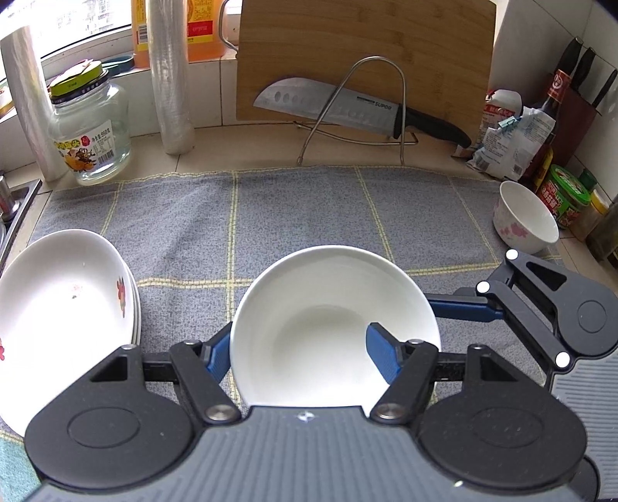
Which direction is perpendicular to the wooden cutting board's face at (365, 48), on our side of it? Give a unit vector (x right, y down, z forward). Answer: (0.20, 0.56, -0.81)
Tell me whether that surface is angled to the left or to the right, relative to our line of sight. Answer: To the right
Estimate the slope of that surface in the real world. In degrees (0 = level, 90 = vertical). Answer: 71°
